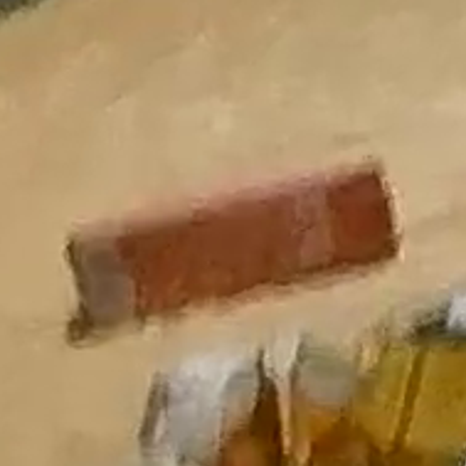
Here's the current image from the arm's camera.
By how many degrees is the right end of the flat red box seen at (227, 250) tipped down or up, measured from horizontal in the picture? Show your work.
Ends: right (395, 208); left (61, 293)
Result: 14 degrees up
